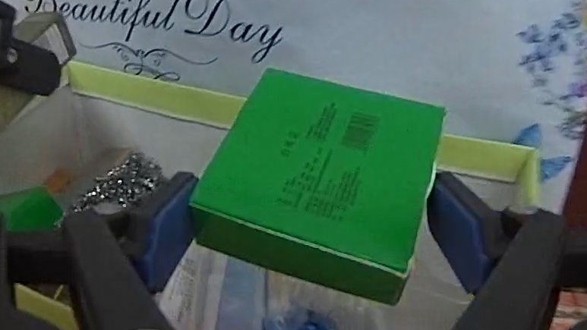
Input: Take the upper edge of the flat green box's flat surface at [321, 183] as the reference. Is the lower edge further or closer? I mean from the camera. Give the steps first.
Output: Normal (right, down, forward): x=0.01, y=-0.65, z=-0.76
Result: closer
